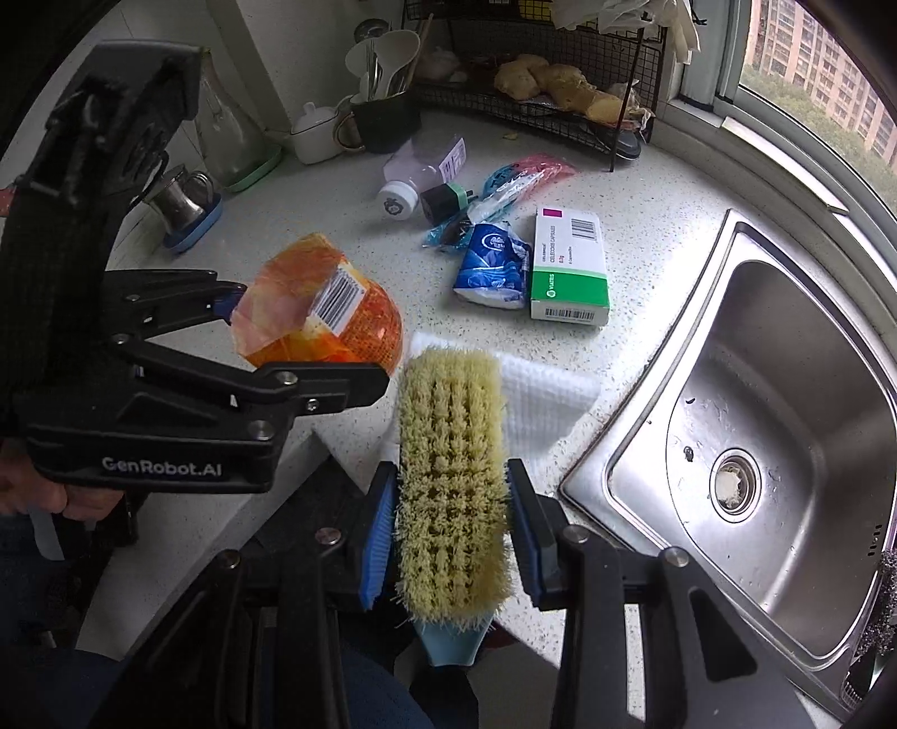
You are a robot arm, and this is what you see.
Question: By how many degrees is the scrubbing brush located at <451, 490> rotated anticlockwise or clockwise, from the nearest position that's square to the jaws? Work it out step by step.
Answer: Ends: upper <448, 348>; lower <456, 630>
Axis, lower to upper (right, down, forward): (-0.02, -0.93, 0.37)
Fingers: (0.01, -0.21, 0.98)
Result: Anticlockwise by 2°.

